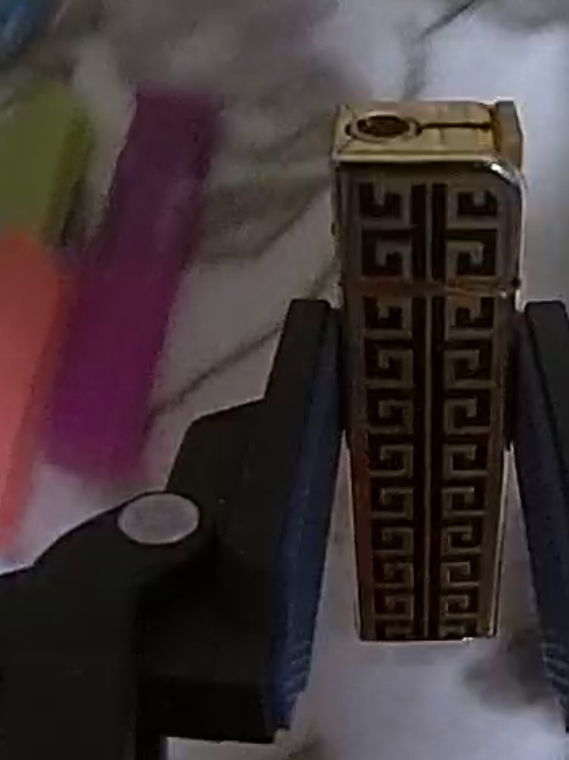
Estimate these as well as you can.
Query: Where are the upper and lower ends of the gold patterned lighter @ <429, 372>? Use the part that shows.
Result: <435, 101> and <422, 641>
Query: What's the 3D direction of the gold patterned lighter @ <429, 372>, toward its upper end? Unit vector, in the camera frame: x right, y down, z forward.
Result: x=-0.06, y=-0.77, z=-0.63
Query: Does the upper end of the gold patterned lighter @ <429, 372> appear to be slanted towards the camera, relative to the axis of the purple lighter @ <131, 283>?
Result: Yes
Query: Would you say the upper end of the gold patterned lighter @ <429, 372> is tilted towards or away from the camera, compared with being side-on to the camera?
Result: Towards
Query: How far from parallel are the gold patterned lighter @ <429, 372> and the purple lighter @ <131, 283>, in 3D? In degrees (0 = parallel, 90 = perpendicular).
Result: 43 deg
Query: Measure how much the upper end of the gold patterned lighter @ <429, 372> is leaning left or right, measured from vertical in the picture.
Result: Right by 1 deg
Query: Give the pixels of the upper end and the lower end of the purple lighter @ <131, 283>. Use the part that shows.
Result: <185, 91> and <83, 476>
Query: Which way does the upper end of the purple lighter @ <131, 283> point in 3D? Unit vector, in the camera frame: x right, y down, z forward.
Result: x=0.23, y=-0.97, z=0.01
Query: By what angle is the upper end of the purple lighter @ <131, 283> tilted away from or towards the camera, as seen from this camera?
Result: Away by 4 deg
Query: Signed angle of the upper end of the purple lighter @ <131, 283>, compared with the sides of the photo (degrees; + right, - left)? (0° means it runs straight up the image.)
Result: 15
